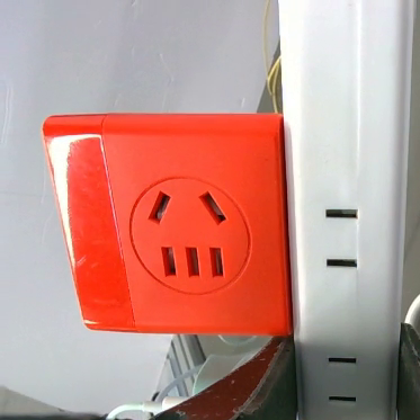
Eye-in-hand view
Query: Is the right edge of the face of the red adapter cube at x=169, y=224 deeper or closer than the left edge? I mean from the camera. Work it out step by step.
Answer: Normal (right, down, forward): [-0.30, 0.22, -0.93]
Result: Closer
